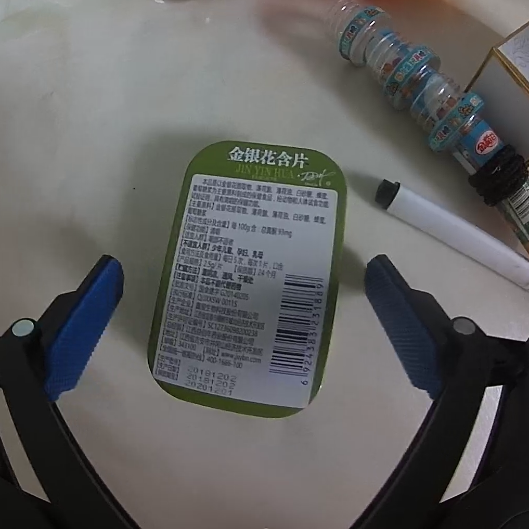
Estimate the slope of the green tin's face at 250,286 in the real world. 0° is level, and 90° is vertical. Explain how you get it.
Normal (right, down, forward): (-0.07, -0.13, -0.99)
Up: (-0.05, -0.12, -0.99)
Result: 1°
